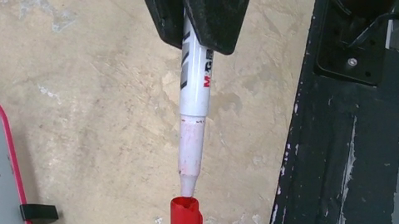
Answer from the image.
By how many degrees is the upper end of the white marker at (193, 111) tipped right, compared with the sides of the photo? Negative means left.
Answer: 3
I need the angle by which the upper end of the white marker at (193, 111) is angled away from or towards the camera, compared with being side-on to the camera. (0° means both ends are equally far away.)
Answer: Towards by 7°.
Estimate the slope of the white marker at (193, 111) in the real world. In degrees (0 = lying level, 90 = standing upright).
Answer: 35°.
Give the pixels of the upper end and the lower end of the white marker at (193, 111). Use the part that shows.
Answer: (198, 16) and (188, 196)
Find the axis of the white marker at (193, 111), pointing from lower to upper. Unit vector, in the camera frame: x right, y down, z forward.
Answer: [0.07, -0.99, -0.11]
